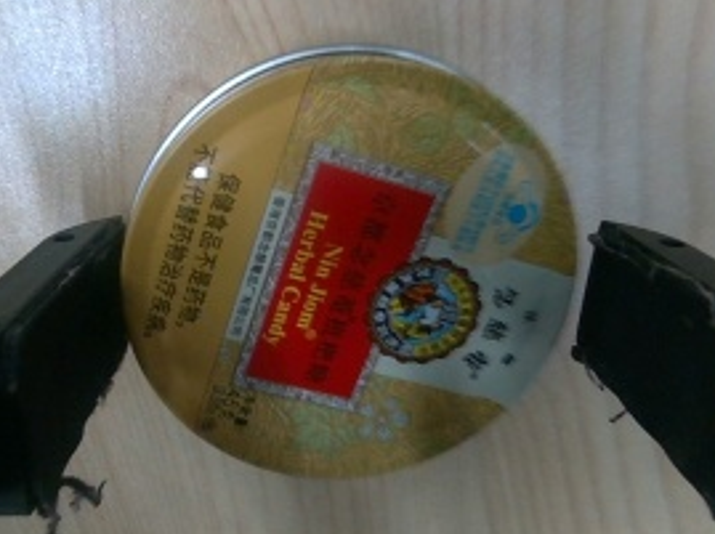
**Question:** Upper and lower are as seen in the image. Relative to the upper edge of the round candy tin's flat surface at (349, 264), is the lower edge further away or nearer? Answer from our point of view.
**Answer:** Further away.

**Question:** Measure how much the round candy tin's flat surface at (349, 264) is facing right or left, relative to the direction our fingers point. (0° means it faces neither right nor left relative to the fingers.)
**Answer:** 3° right.

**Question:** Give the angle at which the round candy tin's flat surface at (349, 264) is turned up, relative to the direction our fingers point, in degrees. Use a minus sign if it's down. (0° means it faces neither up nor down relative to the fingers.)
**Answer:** 0

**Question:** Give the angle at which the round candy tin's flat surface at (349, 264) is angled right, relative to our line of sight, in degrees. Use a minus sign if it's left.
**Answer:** 9

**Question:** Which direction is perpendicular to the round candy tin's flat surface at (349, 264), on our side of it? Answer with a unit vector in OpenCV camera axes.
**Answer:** x=0.15, y=0.38, z=-0.91

